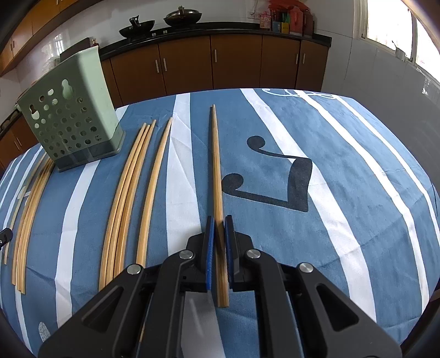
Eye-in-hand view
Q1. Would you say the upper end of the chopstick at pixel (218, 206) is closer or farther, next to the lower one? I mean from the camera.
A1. Farther

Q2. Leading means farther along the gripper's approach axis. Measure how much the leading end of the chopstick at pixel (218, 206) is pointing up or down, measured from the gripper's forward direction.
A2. Up by 35 deg

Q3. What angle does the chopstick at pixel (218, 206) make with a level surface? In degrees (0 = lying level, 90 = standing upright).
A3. 0 deg

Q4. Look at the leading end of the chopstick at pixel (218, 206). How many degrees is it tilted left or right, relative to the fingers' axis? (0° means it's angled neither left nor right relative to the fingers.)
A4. Left by 3 deg

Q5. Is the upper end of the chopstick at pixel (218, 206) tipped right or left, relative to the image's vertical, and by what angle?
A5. Left by 3 deg

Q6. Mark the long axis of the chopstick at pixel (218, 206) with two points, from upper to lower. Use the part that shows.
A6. (213, 104) and (223, 307)

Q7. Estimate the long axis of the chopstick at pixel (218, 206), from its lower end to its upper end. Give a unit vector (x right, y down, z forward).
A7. x=-0.05, y=-0.76, z=0.65

